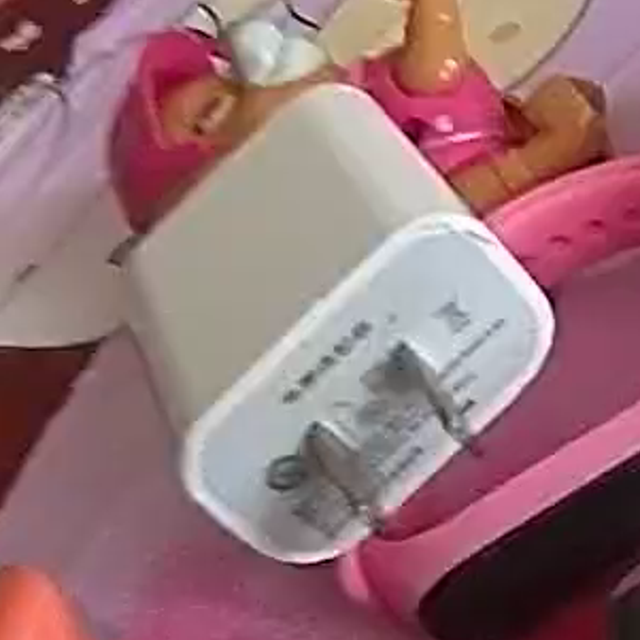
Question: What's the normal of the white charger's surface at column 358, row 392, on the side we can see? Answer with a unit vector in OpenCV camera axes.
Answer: x=0.27, y=0.46, z=-0.85

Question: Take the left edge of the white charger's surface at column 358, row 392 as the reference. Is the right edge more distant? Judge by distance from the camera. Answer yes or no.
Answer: yes

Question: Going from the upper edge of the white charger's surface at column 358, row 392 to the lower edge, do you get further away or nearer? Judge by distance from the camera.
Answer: further away

